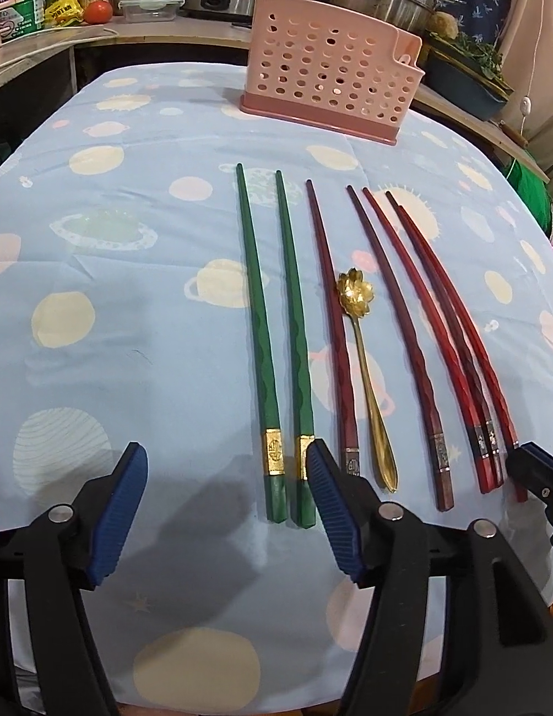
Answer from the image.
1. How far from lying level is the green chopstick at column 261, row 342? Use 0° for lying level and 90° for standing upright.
0 degrees
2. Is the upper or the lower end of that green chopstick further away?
The upper end
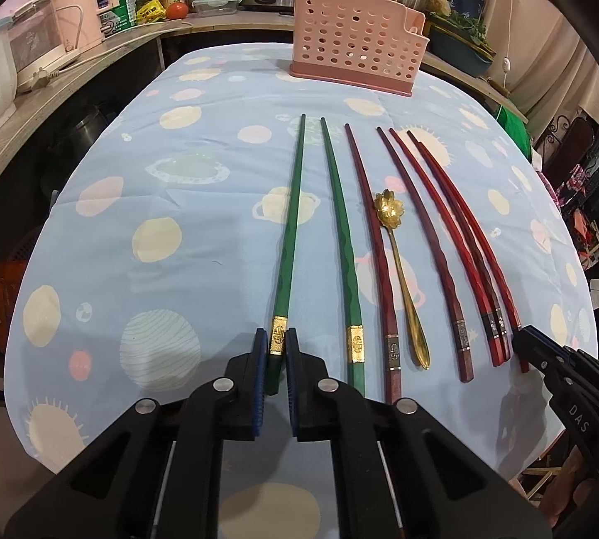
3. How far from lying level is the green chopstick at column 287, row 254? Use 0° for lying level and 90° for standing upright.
0 degrees
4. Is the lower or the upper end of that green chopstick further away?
The upper end
